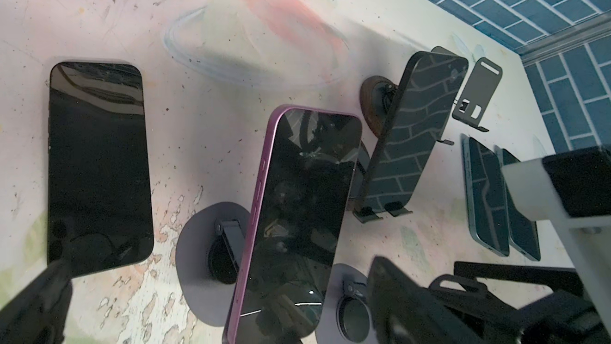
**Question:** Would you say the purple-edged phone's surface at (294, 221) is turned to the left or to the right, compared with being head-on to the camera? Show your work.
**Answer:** Normal (right, down, forward): [0.65, 0.36, -0.67]
Result: to the right

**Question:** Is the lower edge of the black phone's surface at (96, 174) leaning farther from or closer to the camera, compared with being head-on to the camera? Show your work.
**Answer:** Normal (right, down, forward): [0.62, -0.17, -0.77]
Result: closer to the camera

